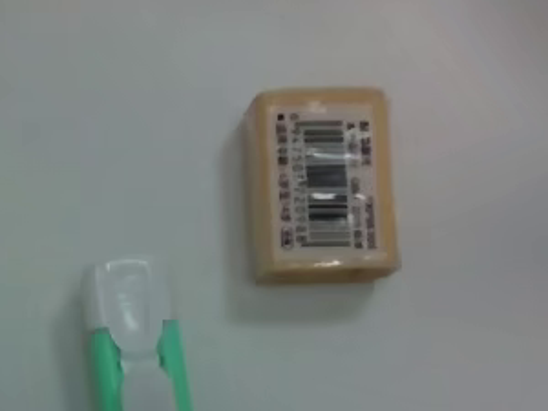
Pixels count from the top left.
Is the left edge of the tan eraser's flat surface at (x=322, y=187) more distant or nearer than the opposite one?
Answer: Nearer.
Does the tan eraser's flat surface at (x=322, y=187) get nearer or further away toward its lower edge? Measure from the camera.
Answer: Nearer.
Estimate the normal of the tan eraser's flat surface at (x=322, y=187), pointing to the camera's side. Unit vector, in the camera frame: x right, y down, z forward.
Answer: [0.25, -0.28, -0.93]
